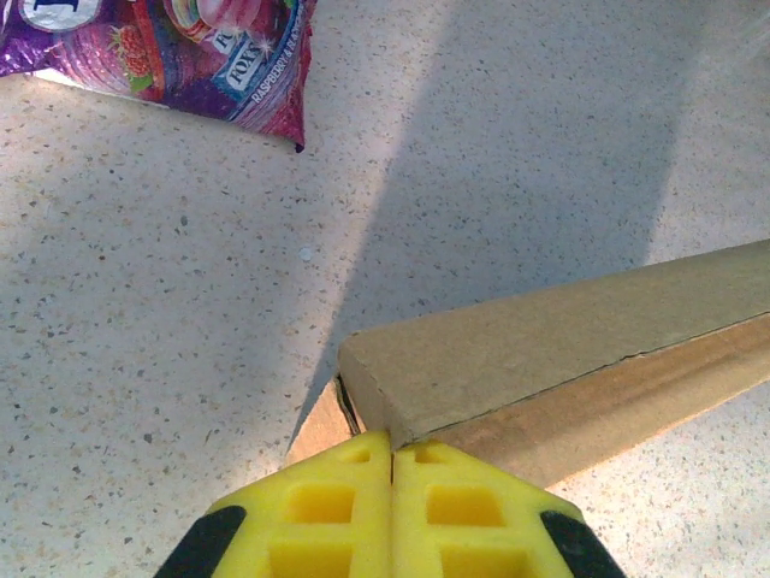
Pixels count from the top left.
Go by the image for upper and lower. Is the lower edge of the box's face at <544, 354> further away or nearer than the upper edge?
nearer
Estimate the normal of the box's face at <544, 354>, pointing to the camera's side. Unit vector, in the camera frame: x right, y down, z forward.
x=0.04, y=-0.93, z=-0.37
